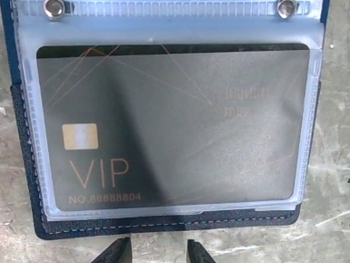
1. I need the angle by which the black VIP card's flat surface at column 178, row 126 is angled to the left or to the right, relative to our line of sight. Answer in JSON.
{"direction": "right", "degrees": 7}
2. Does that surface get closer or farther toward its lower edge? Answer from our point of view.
farther
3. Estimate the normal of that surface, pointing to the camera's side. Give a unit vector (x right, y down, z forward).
x=0.11, y=0.23, z=-0.97
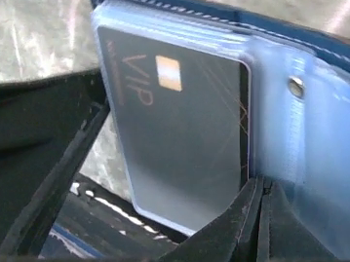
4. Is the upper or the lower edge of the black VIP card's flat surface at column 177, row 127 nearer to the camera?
upper
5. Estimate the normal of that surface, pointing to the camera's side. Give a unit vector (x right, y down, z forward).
x=-0.56, y=0.54, z=-0.63
